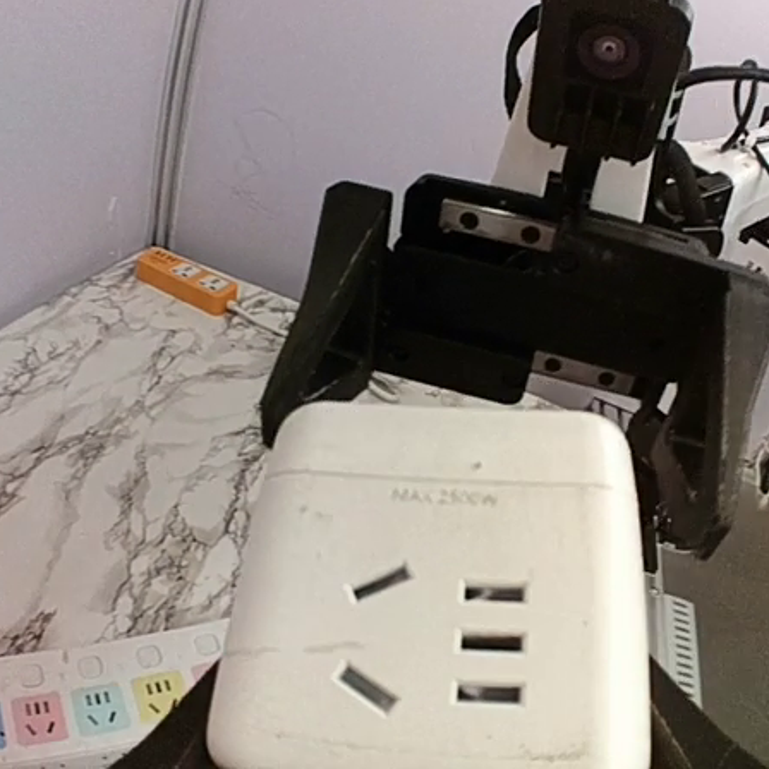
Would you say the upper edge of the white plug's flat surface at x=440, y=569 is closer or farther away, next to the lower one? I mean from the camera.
Farther away
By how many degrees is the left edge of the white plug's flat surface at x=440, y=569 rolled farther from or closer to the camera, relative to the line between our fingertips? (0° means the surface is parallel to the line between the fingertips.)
3 deg farther from the camera
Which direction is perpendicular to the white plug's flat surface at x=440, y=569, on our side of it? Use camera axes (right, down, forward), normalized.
[-0.12, -0.61, -0.78]
